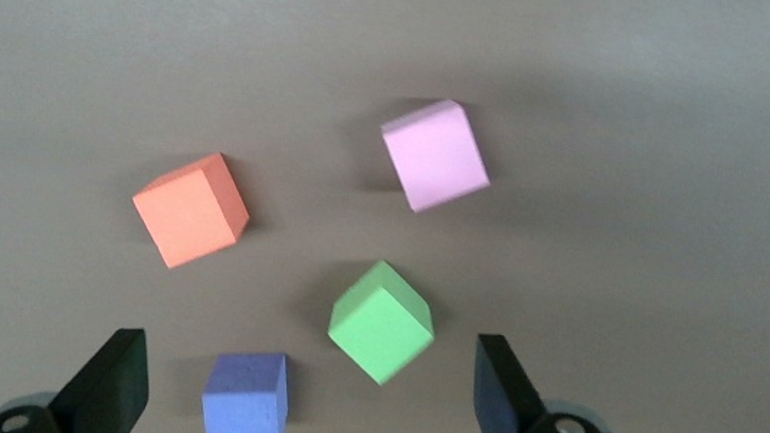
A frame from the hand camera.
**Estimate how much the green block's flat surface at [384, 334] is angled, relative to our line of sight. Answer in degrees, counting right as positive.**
3

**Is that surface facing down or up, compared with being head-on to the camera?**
Down.

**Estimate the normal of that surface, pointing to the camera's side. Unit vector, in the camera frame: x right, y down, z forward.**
(0.04, 0.28, -0.96)

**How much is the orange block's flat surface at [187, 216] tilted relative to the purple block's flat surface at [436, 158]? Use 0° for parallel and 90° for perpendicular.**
3°.

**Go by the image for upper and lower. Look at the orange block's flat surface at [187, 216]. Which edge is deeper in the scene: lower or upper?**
The lower edge.

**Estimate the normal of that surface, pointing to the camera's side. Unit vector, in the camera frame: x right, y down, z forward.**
(0.05, 0.28, -0.96)

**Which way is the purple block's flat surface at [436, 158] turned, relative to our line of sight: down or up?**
Down.

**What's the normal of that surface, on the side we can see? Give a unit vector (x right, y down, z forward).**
(0.04, 0.32, -0.95)

